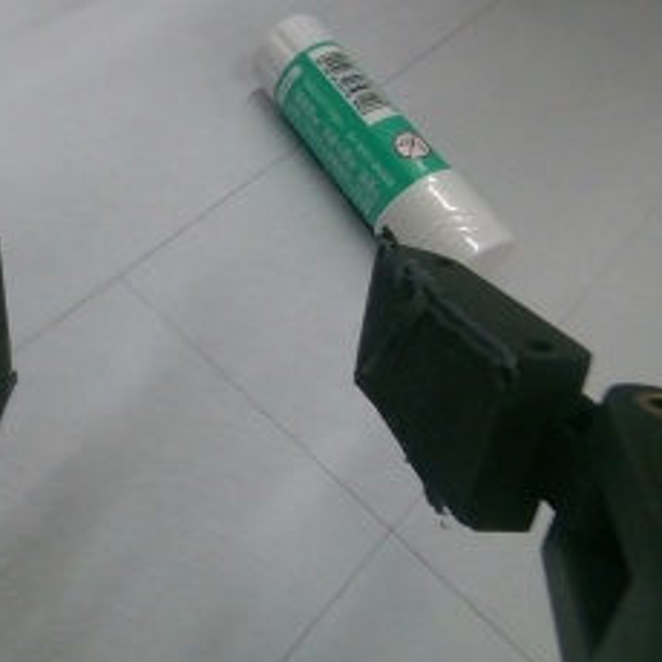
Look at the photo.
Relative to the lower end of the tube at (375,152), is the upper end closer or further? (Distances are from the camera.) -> further
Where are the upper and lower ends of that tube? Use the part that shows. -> (265,37) and (486,270)
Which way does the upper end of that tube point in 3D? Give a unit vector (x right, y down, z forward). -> x=-0.57, y=-0.77, z=0.29
